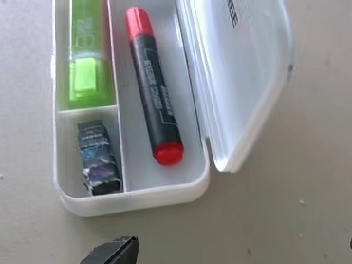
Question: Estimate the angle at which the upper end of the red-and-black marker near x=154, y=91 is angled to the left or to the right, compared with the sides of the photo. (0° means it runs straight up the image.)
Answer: 13° left

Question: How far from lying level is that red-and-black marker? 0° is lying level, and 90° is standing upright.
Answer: 1°

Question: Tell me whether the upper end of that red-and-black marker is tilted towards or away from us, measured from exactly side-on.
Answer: away

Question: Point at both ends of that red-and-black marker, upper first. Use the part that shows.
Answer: x=134, y=7 and x=171, y=165

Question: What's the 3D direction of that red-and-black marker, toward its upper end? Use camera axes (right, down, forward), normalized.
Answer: [-0.19, -0.78, 0.60]

